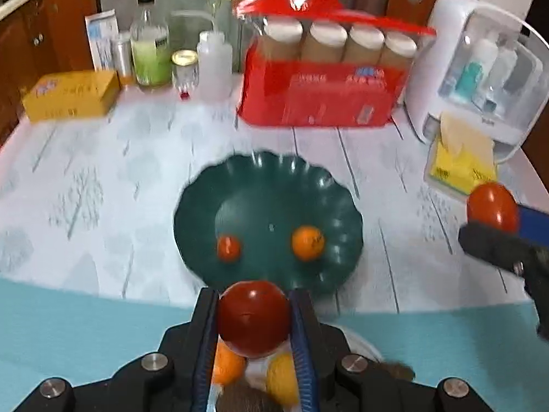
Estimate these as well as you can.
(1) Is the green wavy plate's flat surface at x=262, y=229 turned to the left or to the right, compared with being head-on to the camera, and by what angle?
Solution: Right by 6 degrees
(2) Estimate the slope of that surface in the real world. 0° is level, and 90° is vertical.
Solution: 1 degree
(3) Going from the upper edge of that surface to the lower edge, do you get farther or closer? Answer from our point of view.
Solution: Closer
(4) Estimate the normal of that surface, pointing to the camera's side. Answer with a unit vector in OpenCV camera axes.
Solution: [0.11, -0.61, -0.78]
